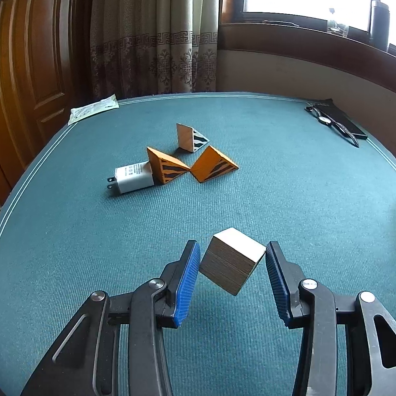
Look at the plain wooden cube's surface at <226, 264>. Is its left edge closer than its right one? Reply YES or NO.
NO
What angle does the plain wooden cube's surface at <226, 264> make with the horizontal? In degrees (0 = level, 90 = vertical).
63 degrees
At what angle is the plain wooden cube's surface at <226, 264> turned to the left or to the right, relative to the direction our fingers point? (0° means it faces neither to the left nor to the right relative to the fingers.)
to the left by 28 degrees
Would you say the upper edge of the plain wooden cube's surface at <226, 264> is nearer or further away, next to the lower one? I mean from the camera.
nearer
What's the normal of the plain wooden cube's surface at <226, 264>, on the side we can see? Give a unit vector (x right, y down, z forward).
[-0.59, 0.20, -0.78]
